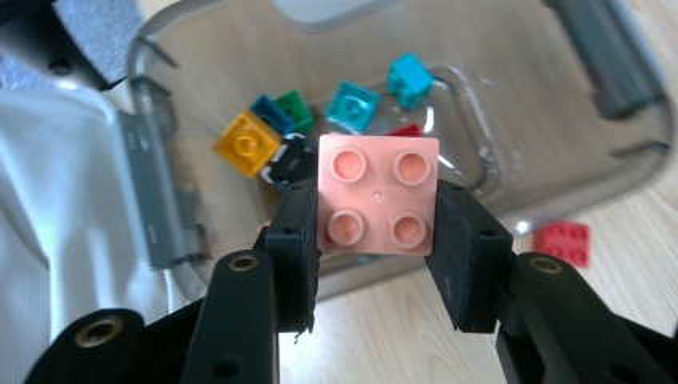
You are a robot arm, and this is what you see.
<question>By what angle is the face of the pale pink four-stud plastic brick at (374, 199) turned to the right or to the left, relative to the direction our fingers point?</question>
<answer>3 deg to the left</answer>
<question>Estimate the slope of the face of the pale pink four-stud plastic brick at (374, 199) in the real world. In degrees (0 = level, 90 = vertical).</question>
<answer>15 deg</answer>
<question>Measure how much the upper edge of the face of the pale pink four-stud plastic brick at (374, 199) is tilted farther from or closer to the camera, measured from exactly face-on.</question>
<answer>6 deg closer to the camera</answer>
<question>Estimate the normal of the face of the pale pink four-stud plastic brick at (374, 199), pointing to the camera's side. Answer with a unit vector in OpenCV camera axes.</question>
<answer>(-0.05, 0.09, -1.00)</answer>
